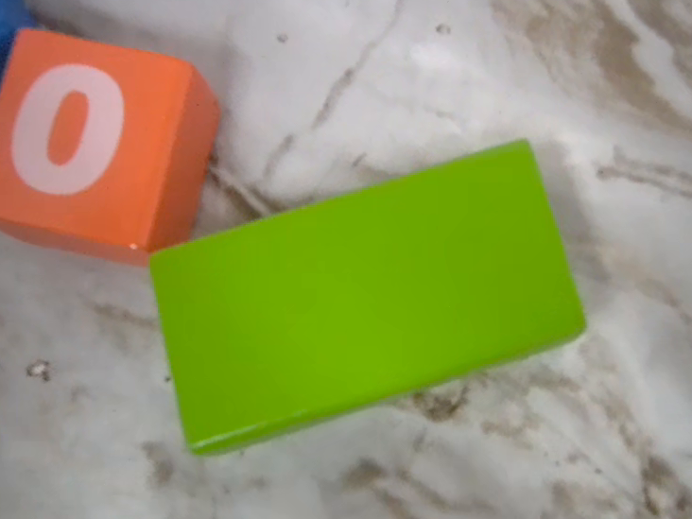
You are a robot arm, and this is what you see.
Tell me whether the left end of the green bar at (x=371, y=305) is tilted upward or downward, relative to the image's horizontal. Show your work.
Ends: left (x=166, y=366); right (x=568, y=248)
Result: Down.

